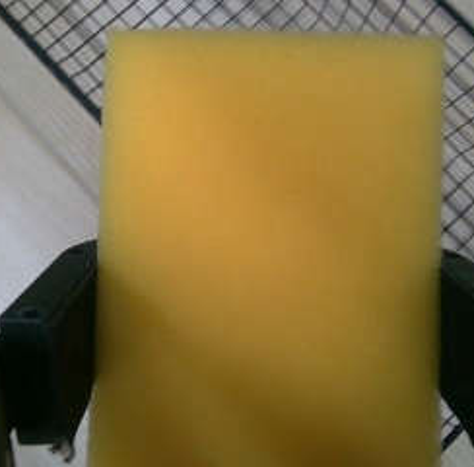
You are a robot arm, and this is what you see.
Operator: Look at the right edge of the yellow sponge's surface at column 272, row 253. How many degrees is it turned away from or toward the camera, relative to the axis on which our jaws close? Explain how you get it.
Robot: Normal (right, down, forward): (0.05, 0.00, -1.00)
Line between the fingertips: (1.00, 0.01, 0.06)
Result: 0 degrees
